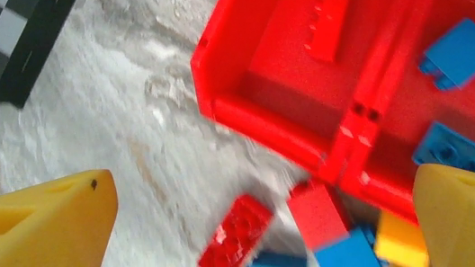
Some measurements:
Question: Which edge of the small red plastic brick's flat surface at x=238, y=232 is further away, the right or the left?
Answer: The left edge

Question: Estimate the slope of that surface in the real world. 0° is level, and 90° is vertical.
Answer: 3 deg

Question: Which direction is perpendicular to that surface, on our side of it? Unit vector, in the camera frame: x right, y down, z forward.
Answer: (-0.39, -0.03, -0.92)

